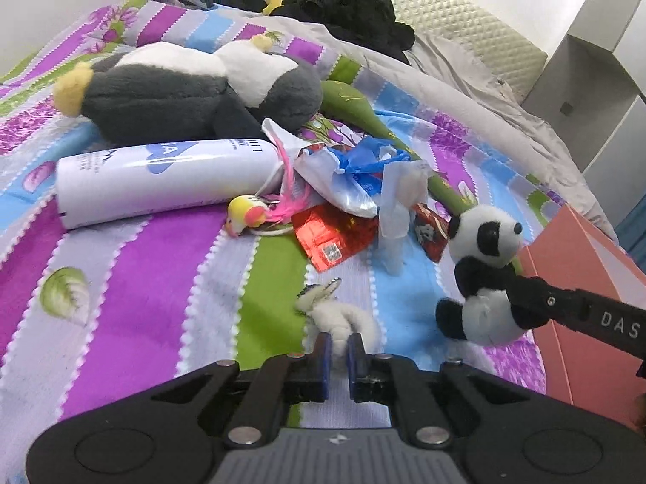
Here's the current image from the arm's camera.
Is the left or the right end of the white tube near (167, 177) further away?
the right end
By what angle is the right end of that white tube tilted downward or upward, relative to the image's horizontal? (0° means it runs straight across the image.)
8° upward
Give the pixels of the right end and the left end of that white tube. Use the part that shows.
(282, 167) and (56, 198)
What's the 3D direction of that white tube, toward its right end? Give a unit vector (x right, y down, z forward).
(0.79, -0.16, 0.60)
